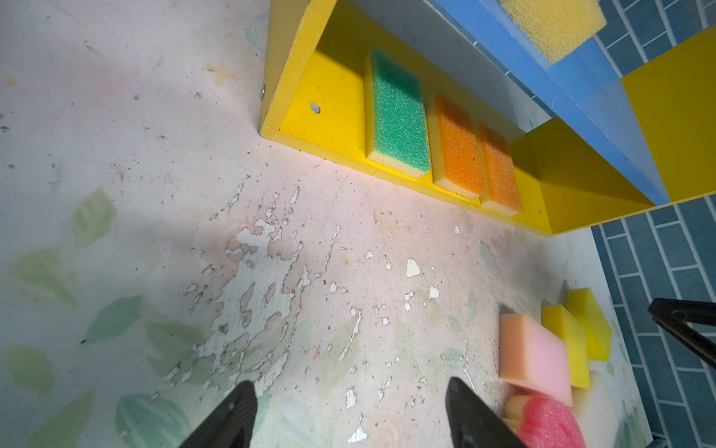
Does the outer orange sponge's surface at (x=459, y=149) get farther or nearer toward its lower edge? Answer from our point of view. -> nearer
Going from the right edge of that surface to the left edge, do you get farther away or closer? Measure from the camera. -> closer
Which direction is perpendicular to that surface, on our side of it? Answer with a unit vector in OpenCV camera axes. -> (0.53, -0.30, -0.79)
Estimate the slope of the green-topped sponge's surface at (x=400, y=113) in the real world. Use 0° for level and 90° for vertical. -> 1 degree
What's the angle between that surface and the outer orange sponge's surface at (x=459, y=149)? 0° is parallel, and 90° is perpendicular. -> 1 degree
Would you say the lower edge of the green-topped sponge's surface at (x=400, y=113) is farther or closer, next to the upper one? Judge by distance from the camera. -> closer
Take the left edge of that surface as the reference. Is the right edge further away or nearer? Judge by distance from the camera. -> further away
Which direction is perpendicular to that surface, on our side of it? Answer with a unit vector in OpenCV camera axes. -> (0.53, -0.31, -0.79)
